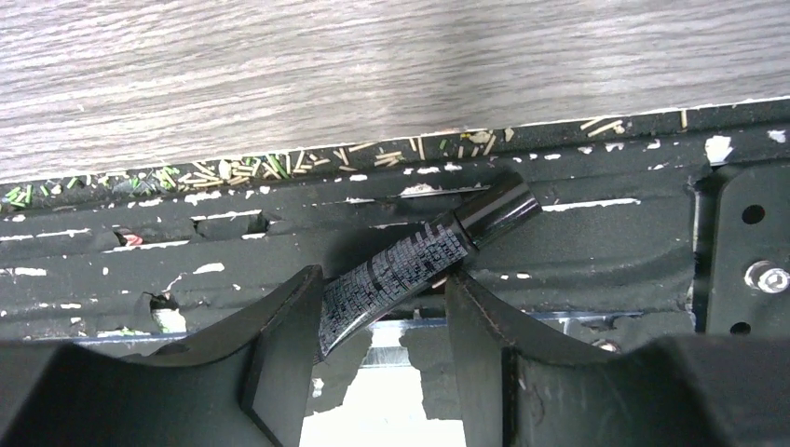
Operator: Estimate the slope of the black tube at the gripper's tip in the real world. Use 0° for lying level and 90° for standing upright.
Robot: 5 degrees.
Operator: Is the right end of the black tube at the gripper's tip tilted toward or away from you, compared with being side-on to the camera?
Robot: Toward.
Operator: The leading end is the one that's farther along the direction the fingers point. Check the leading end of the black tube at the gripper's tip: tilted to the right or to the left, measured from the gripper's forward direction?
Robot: Right.
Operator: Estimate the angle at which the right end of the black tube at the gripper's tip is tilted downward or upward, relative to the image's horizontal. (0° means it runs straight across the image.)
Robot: 34 degrees up.
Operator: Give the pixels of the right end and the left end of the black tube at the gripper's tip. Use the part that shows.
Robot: (x=528, y=187) and (x=304, y=337)
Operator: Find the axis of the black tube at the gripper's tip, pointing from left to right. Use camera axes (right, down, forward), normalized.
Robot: (0.81, -0.56, -0.16)
